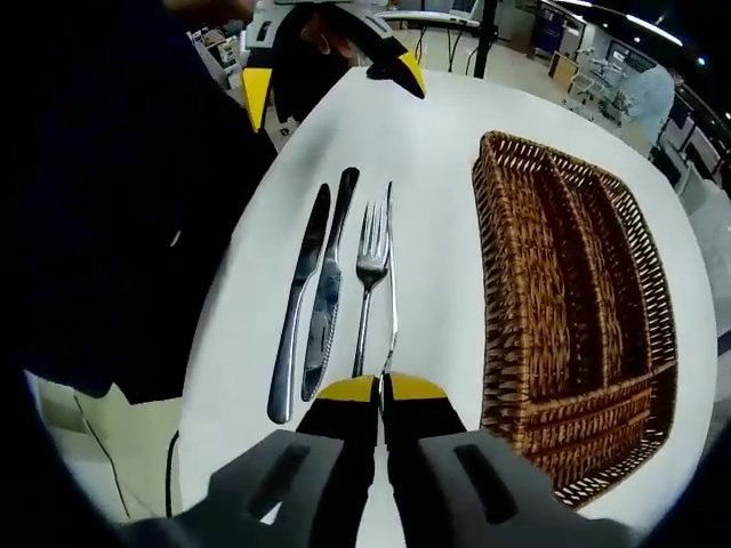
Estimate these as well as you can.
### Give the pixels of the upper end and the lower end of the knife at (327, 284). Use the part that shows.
(350, 167) and (312, 402)

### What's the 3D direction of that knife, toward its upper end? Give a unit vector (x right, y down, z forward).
x=0.10, y=-0.92, z=0.39

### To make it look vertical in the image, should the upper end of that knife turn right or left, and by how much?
turn it left by 9 degrees

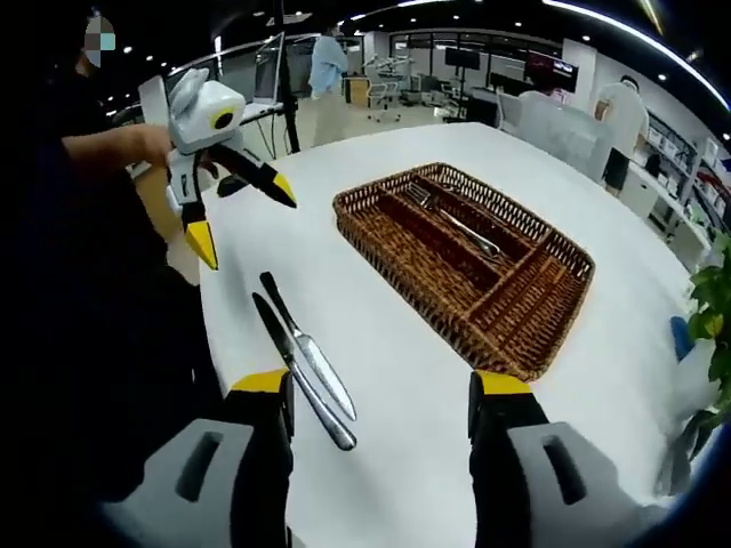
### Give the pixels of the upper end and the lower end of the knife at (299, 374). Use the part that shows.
(257, 291) and (350, 449)

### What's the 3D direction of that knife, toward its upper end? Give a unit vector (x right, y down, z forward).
x=-0.57, y=-0.62, z=0.54

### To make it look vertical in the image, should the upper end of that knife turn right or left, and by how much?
turn it right by 31 degrees

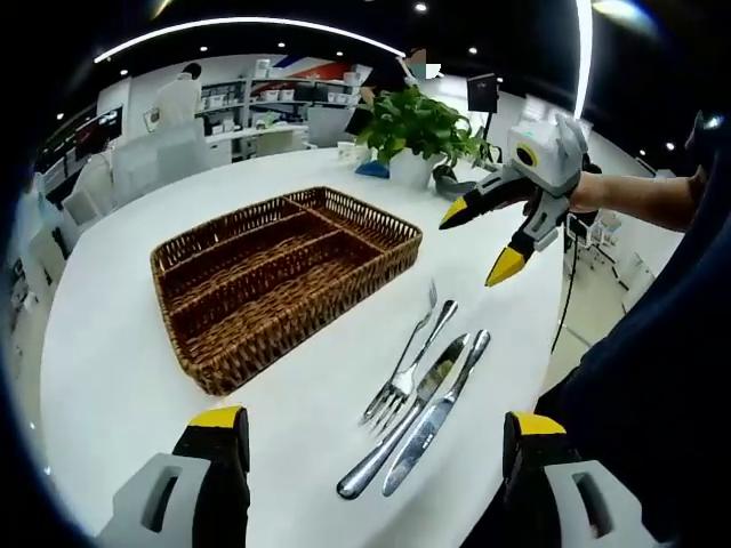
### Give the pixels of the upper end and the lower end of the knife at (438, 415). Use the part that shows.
(487, 331) and (379, 491)

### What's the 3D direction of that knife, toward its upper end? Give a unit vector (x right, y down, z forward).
x=0.65, y=-0.40, z=0.65

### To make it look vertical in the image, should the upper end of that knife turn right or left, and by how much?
turn it left by 34 degrees

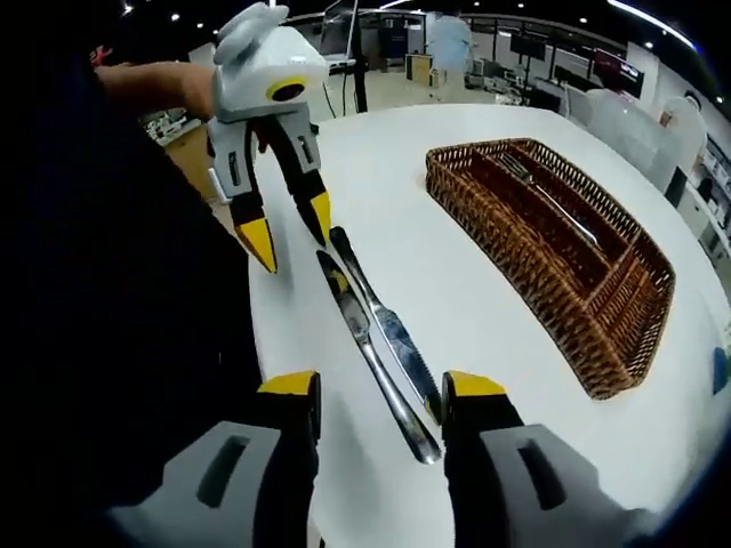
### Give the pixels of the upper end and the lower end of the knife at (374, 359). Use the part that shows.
(323, 248) and (431, 464)

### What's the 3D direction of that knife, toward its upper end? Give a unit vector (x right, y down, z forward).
x=-0.39, y=-0.73, z=0.56

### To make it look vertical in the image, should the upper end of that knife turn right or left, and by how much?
turn it right by 27 degrees

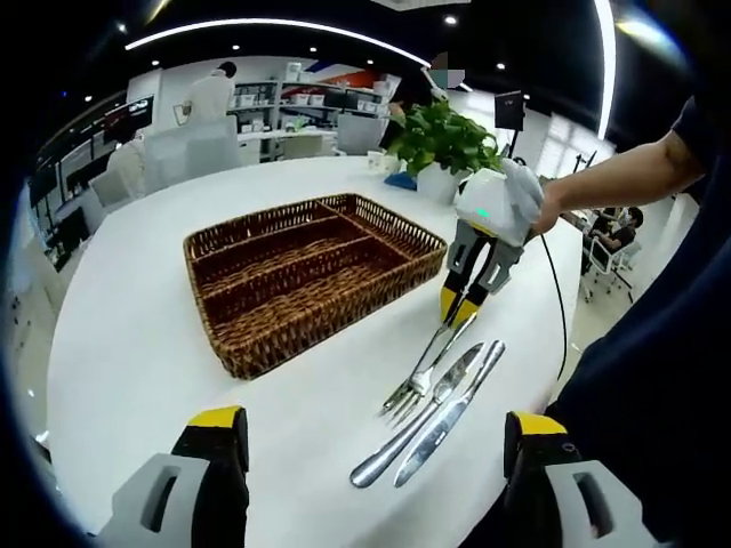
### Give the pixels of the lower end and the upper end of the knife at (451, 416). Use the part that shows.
(390, 482) and (502, 342)

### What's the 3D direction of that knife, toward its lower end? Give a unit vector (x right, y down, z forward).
x=-0.72, y=0.32, z=-0.61

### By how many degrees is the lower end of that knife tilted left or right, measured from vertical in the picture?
left by 39 degrees

